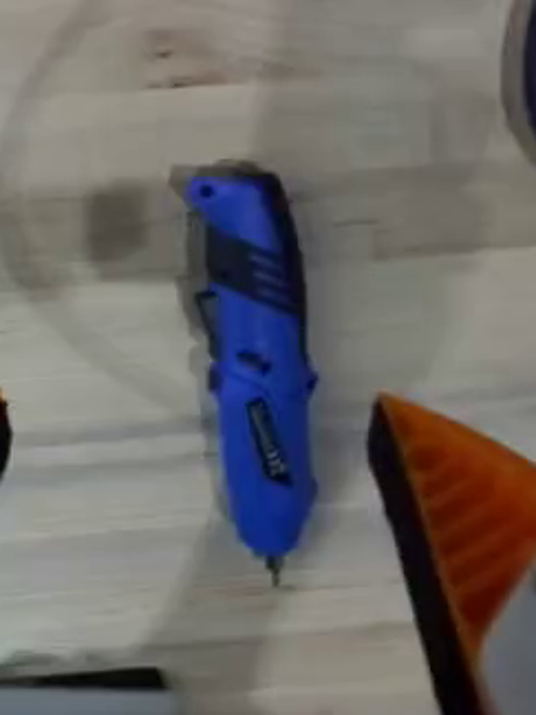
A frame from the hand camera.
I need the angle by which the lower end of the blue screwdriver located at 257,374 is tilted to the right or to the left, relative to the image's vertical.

Right by 5°.

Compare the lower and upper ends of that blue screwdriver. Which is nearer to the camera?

Upper.

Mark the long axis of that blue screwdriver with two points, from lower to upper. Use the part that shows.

274,586 and 240,161

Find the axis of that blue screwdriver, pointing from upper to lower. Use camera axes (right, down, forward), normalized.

x=0.07, y=0.96, z=0.27

